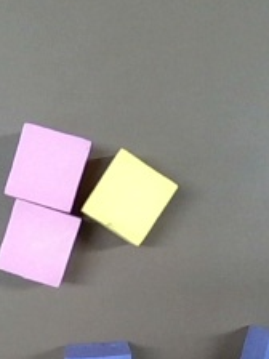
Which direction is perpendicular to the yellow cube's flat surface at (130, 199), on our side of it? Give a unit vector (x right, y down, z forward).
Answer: (0.11, -0.06, -0.99)
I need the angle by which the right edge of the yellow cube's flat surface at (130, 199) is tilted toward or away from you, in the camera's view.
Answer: 6 degrees away.
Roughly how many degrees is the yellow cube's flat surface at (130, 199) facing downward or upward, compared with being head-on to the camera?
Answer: 2 degrees up.
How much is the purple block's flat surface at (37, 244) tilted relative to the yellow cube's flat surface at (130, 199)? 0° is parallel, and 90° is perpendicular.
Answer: 1 degree.
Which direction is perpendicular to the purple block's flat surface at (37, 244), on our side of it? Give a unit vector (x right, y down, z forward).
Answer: (0.11, -0.07, -0.99)
